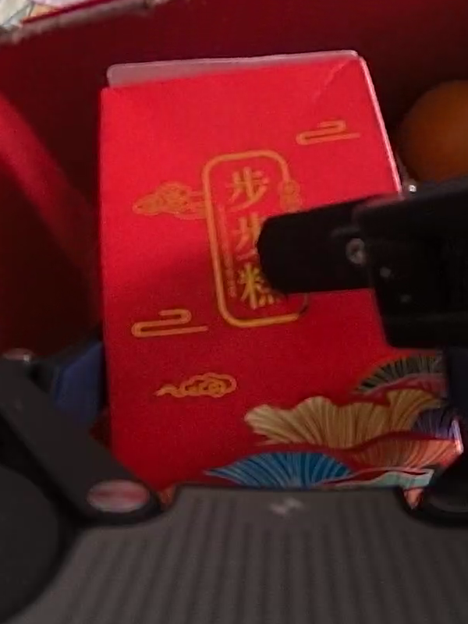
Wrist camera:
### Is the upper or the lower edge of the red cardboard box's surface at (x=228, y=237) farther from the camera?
the upper edge

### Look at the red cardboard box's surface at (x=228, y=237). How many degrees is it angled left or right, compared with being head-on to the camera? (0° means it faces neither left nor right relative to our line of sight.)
3° left

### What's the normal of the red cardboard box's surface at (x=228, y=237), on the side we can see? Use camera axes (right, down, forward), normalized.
[-0.04, -0.22, -0.97]

